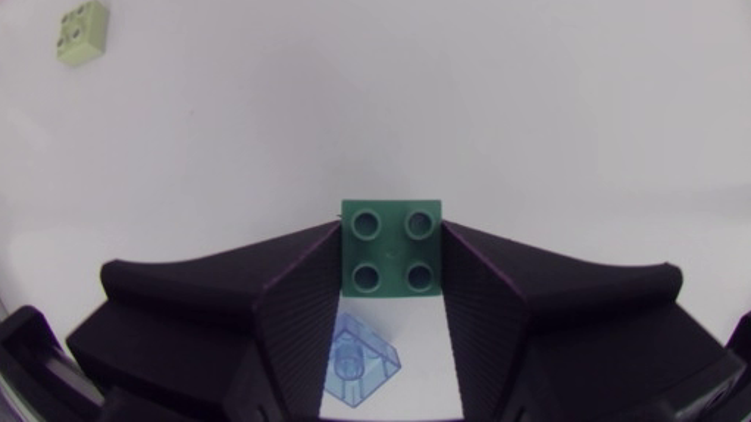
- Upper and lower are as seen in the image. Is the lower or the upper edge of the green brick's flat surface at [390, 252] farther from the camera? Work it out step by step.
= Normal (right, down, forward): [-0.10, 0.10, -0.99]
Result: The lower edge.
